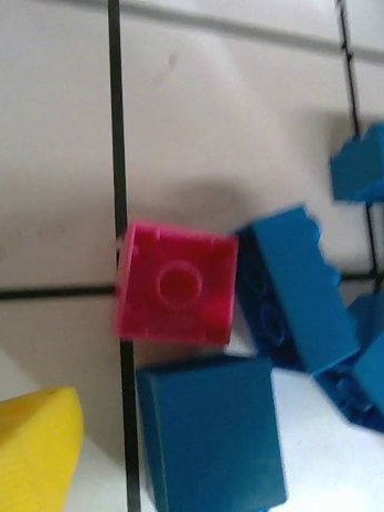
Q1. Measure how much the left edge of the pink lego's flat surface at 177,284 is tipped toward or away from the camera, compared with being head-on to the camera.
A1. Toward by 15°.

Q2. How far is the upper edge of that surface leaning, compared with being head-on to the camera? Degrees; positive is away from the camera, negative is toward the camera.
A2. 7

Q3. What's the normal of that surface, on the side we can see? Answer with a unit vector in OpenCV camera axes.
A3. (0.28, -0.18, -0.94)

